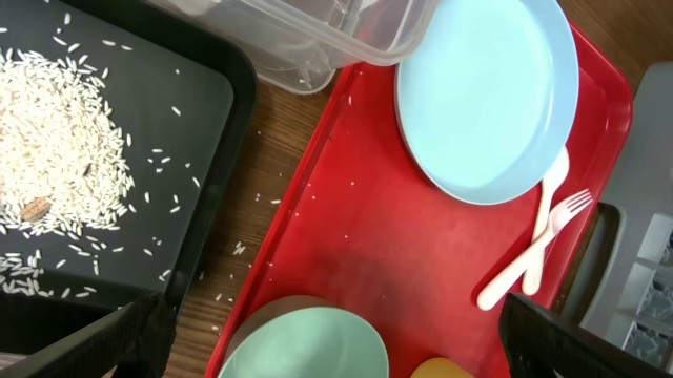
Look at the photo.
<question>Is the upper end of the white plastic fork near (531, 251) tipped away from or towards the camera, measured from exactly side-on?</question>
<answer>away from the camera</answer>
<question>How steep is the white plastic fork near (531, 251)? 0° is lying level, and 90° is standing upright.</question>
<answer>0 degrees</answer>
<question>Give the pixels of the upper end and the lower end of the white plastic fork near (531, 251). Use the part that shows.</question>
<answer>(587, 189) and (480, 308)</answer>
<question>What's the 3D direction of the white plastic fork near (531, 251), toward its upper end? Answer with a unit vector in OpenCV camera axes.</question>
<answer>[0.73, -0.67, 0.17]</answer>
